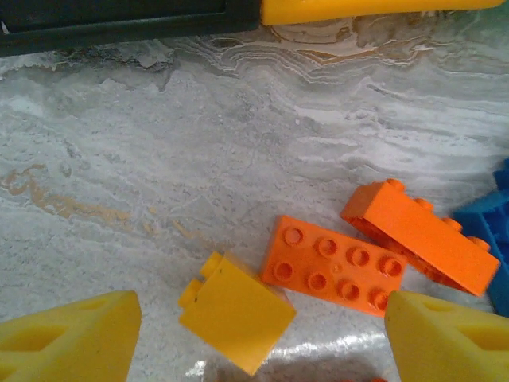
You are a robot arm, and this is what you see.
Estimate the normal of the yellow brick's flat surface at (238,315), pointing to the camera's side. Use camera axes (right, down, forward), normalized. [0.06, -0.07, -1.00]
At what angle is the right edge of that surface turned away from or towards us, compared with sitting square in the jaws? 5° away
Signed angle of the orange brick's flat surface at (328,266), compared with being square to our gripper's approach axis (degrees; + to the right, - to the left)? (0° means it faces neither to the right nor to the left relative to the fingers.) 5
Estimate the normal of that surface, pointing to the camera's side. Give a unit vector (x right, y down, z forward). [0.05, -0.05, -1.00]
